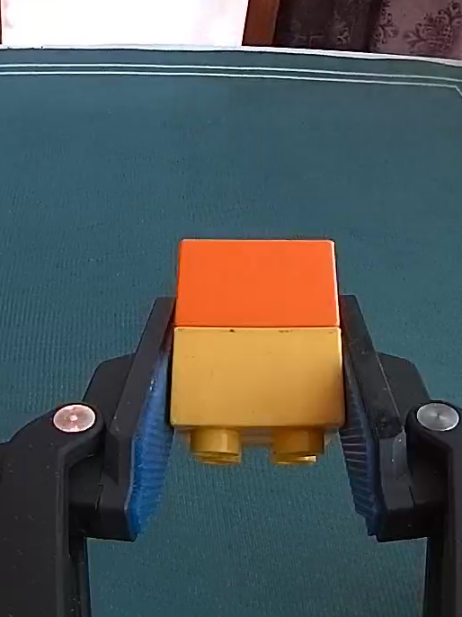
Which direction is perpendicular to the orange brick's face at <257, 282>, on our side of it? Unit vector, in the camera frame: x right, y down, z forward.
[-0.04, -0.42, -0.91]
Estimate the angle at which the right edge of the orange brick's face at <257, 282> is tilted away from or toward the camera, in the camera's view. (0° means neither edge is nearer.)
0°
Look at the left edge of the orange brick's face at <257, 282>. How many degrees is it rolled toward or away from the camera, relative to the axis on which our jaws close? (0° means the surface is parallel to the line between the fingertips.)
1° away
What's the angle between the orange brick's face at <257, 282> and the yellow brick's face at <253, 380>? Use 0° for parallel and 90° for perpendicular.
6°
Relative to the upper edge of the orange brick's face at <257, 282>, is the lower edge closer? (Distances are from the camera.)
Yes
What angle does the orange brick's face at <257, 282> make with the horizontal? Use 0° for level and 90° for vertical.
15°
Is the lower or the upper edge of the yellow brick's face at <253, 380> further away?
Upper
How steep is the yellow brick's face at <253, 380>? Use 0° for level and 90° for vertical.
20°
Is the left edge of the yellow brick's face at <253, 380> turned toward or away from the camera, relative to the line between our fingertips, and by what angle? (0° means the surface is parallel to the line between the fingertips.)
1° toward
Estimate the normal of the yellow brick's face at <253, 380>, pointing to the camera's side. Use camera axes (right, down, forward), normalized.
[-0.02, -0.32, -0.95]
